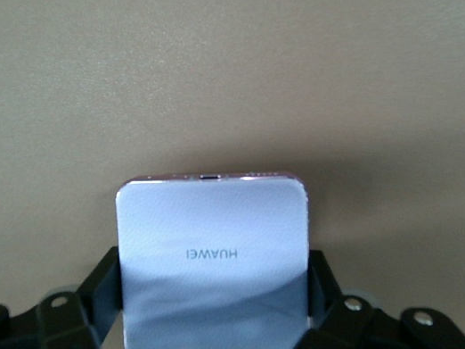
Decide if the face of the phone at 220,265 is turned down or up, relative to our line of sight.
Down
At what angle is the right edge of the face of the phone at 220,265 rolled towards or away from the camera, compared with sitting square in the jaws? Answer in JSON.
{"direction": "away", "degrees": 2}
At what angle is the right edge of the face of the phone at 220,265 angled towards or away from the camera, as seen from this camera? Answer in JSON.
{"direction": "towards", "degrees": 2}
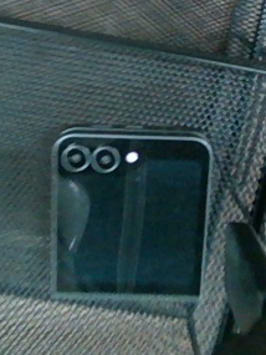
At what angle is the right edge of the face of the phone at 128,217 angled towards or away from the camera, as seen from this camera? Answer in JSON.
{"direction": "away", "degrees": 2}
